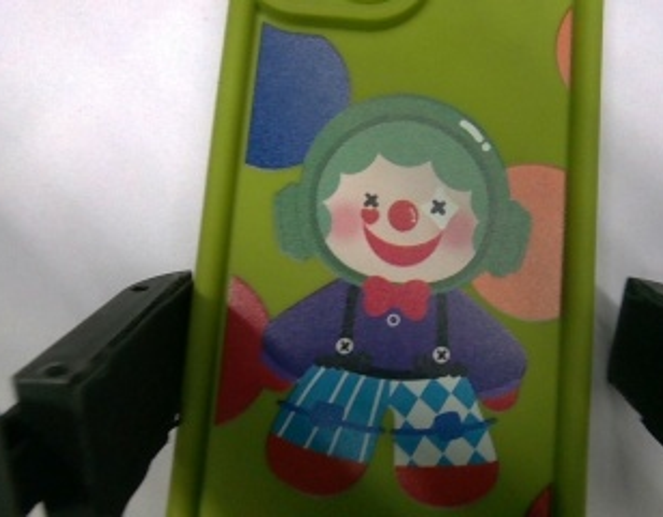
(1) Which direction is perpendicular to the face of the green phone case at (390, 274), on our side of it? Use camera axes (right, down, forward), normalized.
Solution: x=-0.08, y=-0.12, z=-0.99
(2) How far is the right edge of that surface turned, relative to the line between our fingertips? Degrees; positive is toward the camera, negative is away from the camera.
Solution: 2
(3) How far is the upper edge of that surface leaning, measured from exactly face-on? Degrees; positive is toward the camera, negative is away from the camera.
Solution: -5
